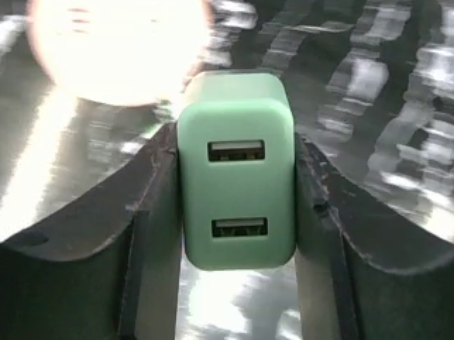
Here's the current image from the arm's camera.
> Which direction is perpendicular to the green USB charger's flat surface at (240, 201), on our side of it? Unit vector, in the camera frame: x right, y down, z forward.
(-0.04, 0.25, -0.97)
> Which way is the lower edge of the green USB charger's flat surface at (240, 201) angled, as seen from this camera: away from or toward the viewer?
away
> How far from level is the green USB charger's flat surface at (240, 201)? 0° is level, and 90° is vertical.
9°
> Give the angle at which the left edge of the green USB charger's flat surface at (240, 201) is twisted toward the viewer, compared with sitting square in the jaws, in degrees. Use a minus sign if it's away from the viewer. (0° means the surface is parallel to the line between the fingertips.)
0
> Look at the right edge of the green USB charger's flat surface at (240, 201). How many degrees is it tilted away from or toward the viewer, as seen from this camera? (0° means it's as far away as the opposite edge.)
toward by 1°
